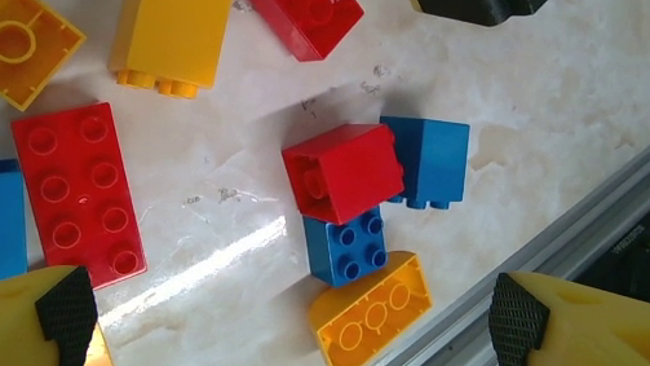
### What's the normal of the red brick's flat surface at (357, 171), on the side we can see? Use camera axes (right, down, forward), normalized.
(0.56, 0.10, -0.82)

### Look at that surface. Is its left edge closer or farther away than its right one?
Closer.

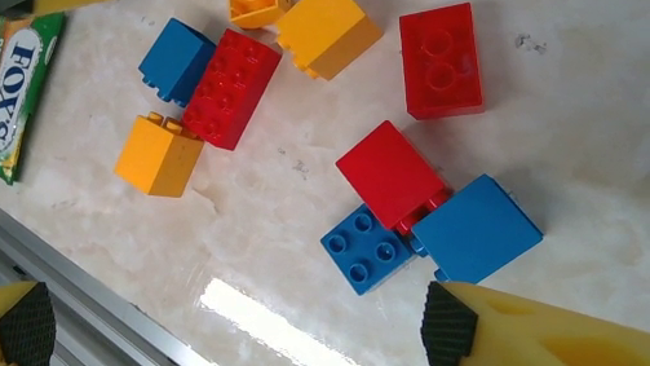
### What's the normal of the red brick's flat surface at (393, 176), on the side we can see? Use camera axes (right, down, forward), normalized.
(-0.33, -0.05, -0.94)

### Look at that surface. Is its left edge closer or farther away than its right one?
Farther away.

